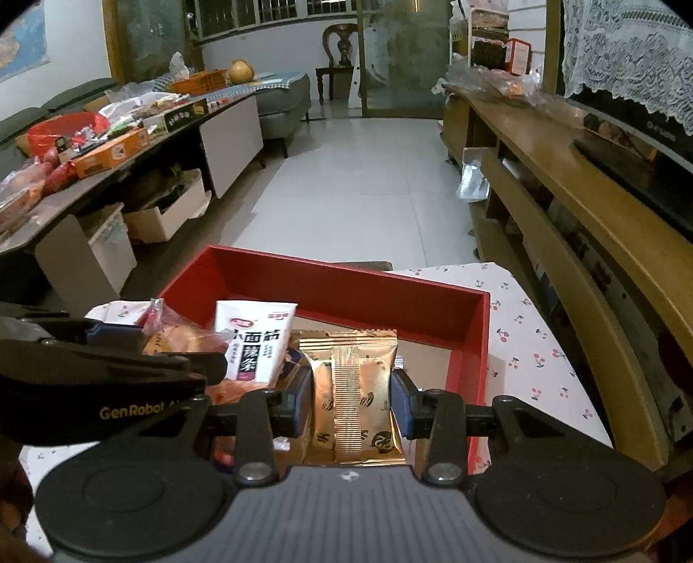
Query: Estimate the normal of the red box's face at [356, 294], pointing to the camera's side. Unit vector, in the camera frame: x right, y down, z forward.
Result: [-0.32, 0.61, -0.73]
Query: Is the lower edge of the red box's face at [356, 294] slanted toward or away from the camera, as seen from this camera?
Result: away
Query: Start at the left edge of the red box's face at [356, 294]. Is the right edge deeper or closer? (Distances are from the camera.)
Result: closer
